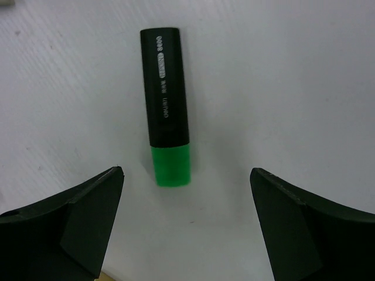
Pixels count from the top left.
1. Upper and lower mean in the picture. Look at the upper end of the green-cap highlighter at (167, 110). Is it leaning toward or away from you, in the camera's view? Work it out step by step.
Ends: upper (158, 28); lower (175, 186)
Axis, lower to upper (right, down, forward): (-0.08, -0.95, -0.31)
Result: Toward me.
